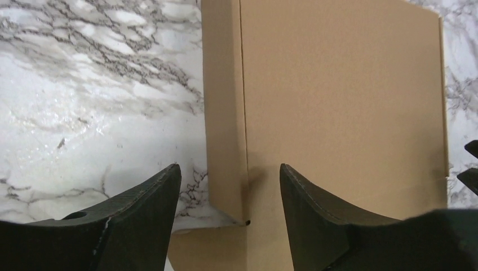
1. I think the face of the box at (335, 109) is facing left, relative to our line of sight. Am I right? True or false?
false
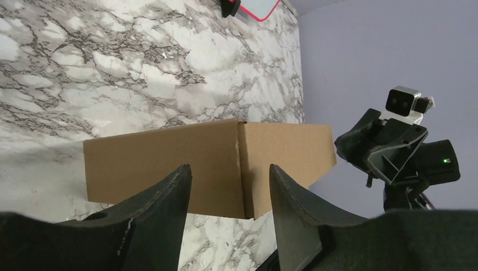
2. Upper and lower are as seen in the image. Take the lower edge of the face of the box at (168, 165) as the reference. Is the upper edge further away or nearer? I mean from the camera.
nearer
